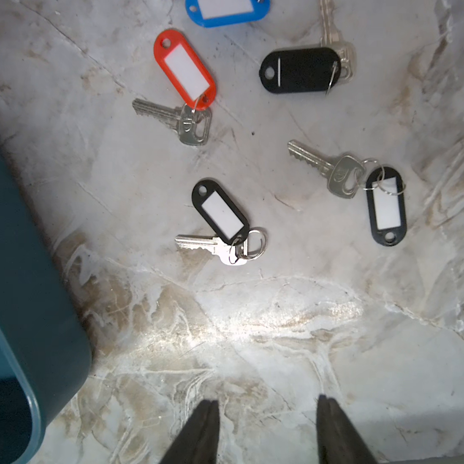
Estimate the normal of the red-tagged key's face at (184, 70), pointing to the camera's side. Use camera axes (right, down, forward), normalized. [-0.22, 0.12, -0.97]
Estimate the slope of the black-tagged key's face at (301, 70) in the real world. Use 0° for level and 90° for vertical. 6°
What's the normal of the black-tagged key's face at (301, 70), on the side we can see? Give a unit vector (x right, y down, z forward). [-0.32, 0.15, -0.94]
